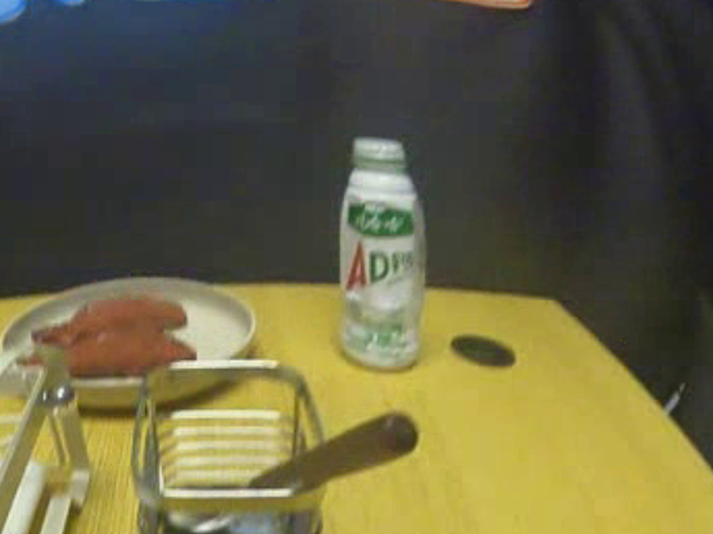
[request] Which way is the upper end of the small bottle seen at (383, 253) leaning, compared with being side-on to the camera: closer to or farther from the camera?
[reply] Closer.
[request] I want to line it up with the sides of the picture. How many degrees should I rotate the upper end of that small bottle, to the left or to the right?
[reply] 0 degrees.
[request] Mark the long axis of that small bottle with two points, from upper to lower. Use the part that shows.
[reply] (376, 138) and (378, 370)
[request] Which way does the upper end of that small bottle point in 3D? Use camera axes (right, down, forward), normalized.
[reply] [0.05, -0.97, -0.26]
